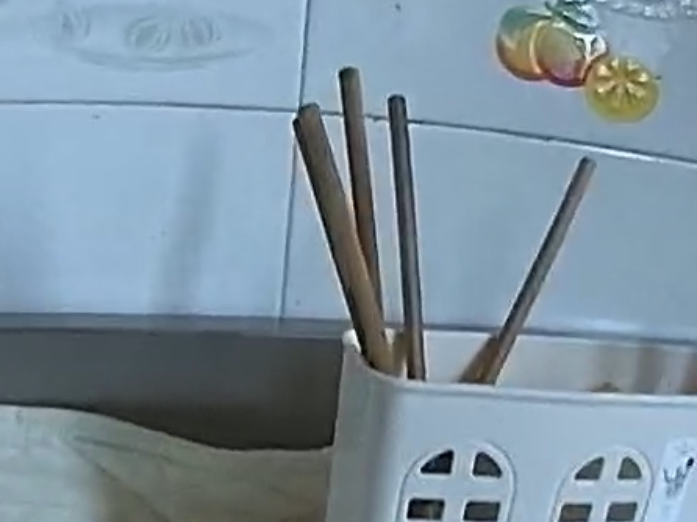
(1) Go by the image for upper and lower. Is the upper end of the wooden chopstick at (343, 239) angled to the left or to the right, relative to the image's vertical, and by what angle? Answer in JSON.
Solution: {"direction": "left", "degrees": 17}
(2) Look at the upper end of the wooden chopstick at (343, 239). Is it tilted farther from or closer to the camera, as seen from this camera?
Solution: Closer
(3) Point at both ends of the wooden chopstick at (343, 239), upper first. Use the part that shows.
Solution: (300, 105) and (383, 374)
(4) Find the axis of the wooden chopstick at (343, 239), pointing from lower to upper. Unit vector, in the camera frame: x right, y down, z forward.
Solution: x=-0.26, y=-0.88, z=-0.39
